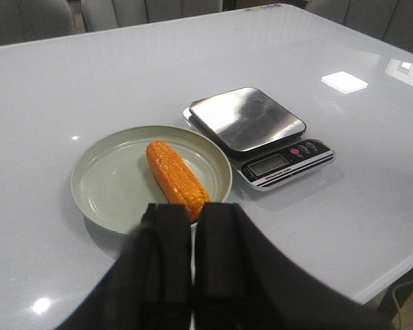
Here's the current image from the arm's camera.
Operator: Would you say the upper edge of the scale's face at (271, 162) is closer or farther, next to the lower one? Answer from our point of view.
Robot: Farther
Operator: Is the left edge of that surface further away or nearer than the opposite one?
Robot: Nearer
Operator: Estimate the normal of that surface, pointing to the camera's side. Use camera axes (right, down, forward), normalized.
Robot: [0.11, -0.68, -0.72]
